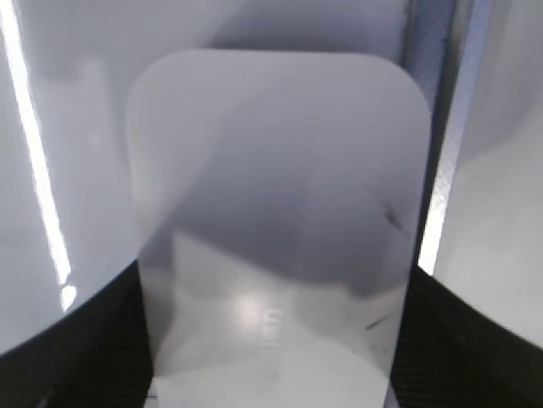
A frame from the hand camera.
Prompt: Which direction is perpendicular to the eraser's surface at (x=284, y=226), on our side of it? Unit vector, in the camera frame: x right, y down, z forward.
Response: x=-0.02, y=0.31, z=-0.95

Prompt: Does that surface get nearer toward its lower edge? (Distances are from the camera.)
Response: No.

